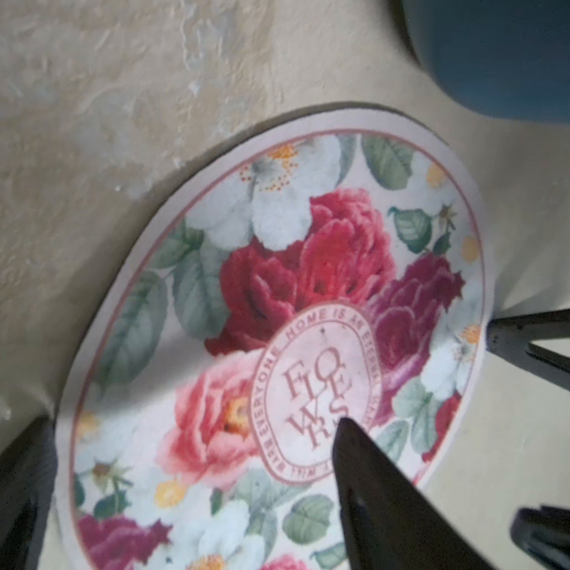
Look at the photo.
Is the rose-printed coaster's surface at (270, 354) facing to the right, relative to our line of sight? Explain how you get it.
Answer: Normal (right, down, forward): x=0.55, y=0.34, z=-0.76
Result: Yes.
